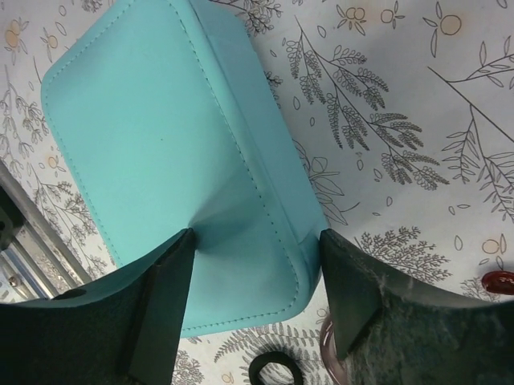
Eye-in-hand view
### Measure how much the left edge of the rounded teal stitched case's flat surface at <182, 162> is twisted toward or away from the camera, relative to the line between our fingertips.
22° away.

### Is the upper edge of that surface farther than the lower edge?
No.

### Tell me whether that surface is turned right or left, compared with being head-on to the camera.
Left.

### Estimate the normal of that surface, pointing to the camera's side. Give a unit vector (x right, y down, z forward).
(-0.39, 0.24, -0.89)

